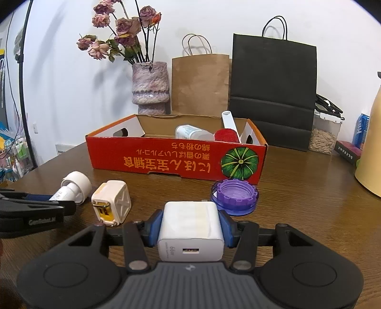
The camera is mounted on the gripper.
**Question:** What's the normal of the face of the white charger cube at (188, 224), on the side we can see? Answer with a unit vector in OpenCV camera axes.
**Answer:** x=0.00, y=-0.93, z=-0.36

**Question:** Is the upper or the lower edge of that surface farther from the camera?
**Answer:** upper

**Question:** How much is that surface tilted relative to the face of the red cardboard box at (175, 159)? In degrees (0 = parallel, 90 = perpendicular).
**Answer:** 86 degrees

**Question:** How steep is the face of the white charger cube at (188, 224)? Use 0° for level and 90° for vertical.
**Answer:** 1 degree

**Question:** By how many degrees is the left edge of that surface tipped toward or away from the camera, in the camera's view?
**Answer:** 0 degrees

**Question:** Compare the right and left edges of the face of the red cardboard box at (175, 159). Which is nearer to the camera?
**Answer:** right

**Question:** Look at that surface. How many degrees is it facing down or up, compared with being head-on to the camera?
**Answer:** down by 28 degrees

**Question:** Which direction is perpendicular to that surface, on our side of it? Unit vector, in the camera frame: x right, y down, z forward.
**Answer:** x=-0.18, y=0.42, z=-0.89

